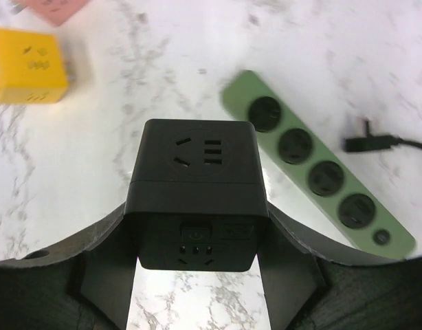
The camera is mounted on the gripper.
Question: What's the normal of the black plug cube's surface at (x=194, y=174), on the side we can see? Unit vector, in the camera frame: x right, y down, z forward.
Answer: [0.07, -0.67, -0.74]

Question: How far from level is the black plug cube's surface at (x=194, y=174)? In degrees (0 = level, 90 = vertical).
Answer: 46°

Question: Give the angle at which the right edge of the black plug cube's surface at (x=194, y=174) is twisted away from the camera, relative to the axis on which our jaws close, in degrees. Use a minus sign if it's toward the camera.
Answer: 3

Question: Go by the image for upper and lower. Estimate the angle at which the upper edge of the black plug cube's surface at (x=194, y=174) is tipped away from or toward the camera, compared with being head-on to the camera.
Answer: away by 40°

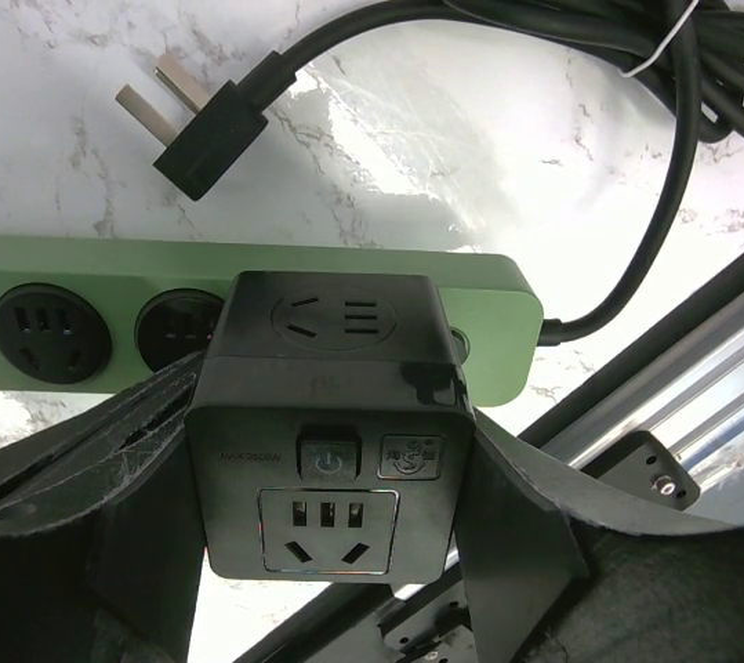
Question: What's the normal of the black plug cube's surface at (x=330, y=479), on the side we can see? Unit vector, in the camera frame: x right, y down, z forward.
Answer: [0.07, 0.48, -0.87]

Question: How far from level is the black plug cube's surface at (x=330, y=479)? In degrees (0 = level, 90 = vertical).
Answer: 8°

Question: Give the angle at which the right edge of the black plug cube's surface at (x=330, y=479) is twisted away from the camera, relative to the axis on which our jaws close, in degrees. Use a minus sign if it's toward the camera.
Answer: 0

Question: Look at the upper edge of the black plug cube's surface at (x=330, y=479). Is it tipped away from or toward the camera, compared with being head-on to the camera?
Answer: toward

